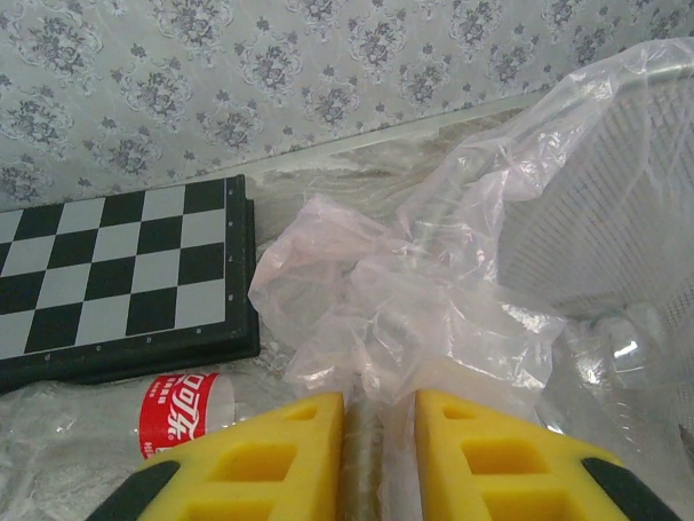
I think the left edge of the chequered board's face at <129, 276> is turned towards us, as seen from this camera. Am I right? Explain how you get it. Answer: Normal (right, down, forward): (-0.08, -0.54, -0.84)
Result: Nope.
